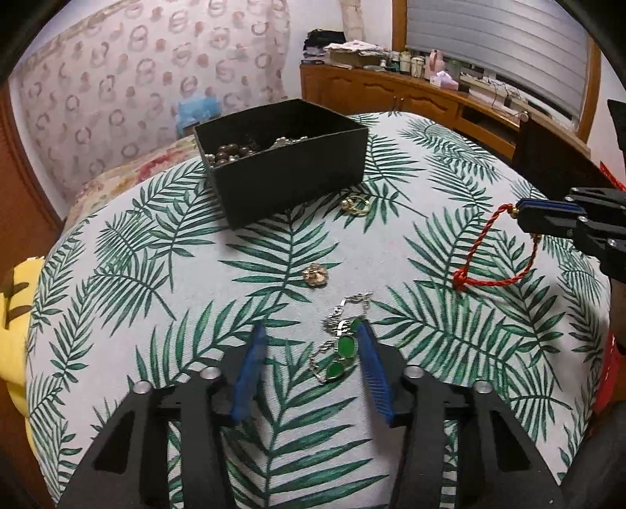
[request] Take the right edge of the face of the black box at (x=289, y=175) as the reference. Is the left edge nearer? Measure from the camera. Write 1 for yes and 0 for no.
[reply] 1
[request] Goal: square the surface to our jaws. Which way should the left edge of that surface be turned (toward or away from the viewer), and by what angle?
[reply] Turn it away from the viewer by 29 degrees
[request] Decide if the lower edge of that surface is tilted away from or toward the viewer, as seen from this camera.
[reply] Away
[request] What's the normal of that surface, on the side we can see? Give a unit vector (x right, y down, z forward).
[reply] (0.49, 0.67, -0.55)
